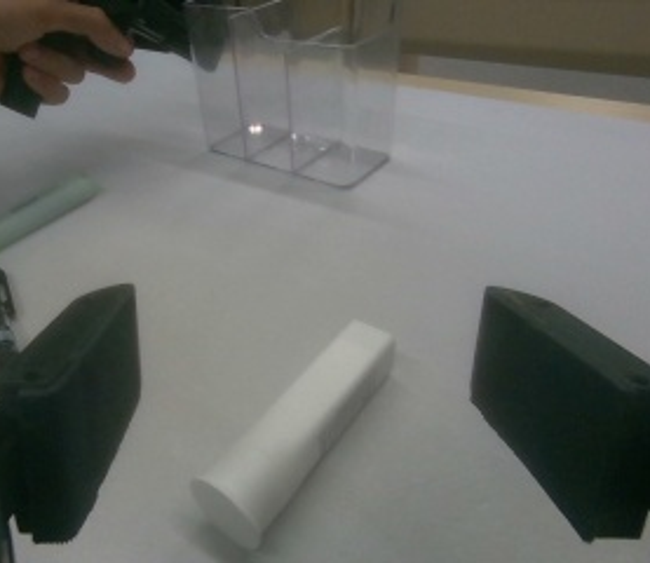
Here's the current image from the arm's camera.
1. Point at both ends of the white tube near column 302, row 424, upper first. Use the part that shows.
column 384, row 331 and column 213, row 523
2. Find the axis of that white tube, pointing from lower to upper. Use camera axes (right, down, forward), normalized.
x=0.55, y=-0.48, z=0.69
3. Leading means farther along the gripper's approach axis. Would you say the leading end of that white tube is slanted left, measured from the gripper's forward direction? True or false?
False
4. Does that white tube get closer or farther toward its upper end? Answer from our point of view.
Farther
